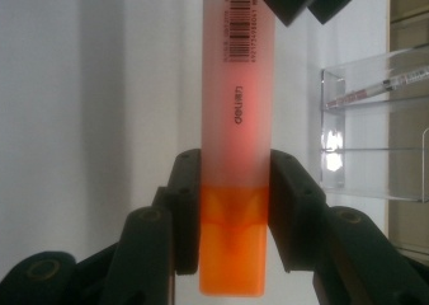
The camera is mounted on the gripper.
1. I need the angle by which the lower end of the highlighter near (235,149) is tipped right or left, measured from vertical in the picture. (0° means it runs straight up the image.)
3° left.
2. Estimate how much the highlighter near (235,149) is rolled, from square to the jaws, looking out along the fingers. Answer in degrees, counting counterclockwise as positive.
-2
